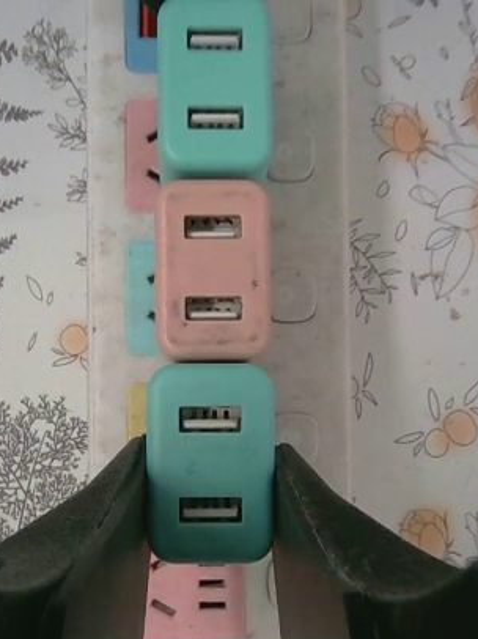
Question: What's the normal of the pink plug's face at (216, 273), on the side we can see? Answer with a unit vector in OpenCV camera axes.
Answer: [0.05, -0.12, -0.99]

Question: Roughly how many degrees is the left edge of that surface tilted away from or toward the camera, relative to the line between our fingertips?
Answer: 1° toward the camera

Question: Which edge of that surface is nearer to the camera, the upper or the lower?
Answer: The lower edge

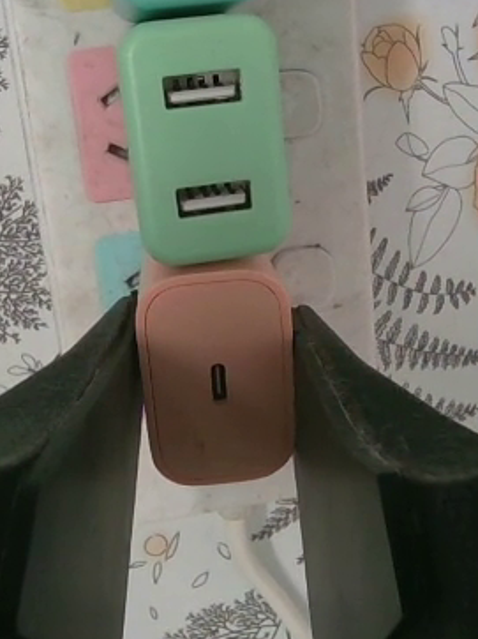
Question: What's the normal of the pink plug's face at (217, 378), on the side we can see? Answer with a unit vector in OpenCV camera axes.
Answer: [0.13, 0.34, -0.93]

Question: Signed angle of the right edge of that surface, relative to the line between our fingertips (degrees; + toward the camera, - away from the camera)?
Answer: -7

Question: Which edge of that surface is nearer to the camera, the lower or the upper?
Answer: The upper edge

